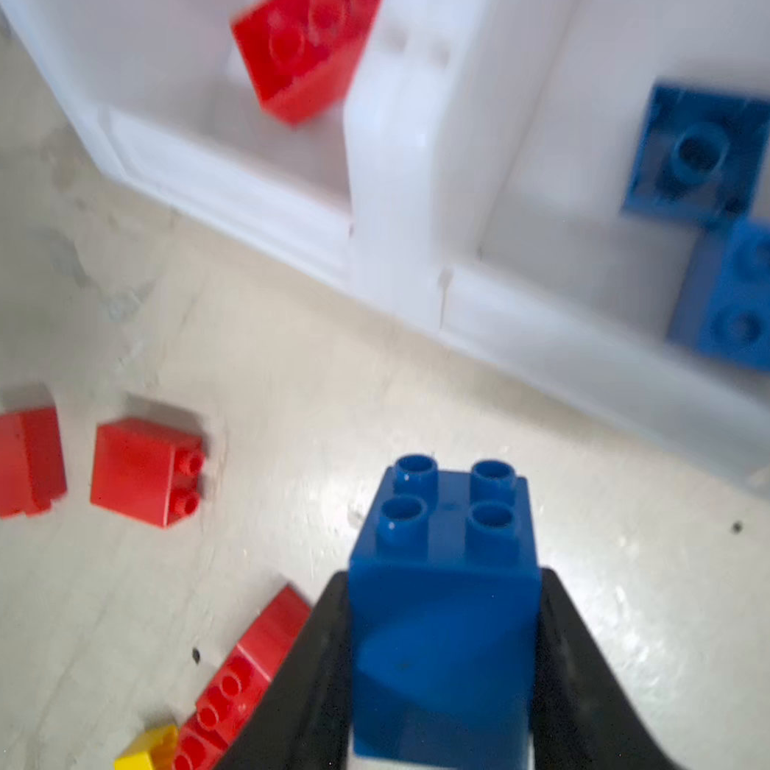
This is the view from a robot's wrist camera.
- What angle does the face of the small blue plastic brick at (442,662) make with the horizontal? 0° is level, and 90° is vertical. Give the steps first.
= Normal (right, down, forward): x=-0.17, y=0.23, z=-0.96
Up: x=-0.36, y=0.15, z=-0.92
Result: 12 deg
